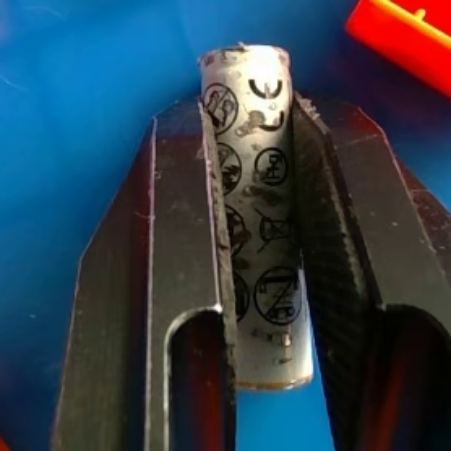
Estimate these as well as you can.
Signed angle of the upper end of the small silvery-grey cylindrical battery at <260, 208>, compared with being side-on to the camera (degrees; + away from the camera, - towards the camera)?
-4
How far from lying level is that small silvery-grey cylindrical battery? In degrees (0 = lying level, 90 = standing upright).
3 deg.
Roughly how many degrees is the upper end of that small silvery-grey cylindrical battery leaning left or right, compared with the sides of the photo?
Left by 6 deg.
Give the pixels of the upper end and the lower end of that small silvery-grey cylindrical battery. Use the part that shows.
<243, 45> and <278, 389>
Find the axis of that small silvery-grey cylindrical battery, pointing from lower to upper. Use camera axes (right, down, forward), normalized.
[-0.09, -0.99, -0.09]
